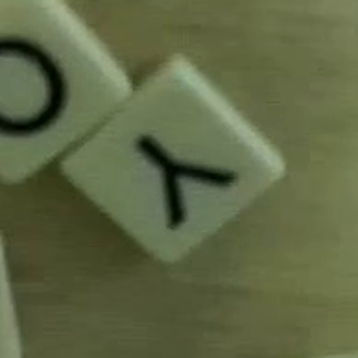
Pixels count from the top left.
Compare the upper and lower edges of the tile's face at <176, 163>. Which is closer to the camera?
Upper.

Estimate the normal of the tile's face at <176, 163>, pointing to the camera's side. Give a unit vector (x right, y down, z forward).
x=0.04, y=0.41, z=-0.91

